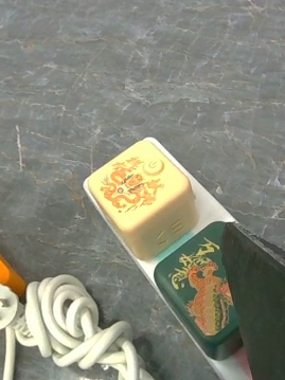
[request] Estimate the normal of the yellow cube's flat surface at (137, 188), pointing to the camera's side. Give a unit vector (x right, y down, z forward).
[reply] (-0.20, -0.50, -0.84)
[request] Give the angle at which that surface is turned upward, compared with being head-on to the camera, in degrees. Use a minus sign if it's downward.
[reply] 31
